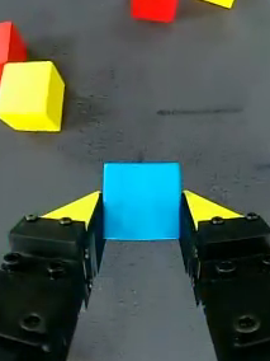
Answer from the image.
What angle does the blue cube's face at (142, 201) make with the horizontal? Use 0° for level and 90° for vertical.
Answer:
3 deg
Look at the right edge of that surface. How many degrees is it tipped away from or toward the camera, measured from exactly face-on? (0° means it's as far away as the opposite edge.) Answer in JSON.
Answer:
{"direction": "away", "degrees": 1}
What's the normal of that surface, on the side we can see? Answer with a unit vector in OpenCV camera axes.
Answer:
(-0.01, -0.12, -0.99)
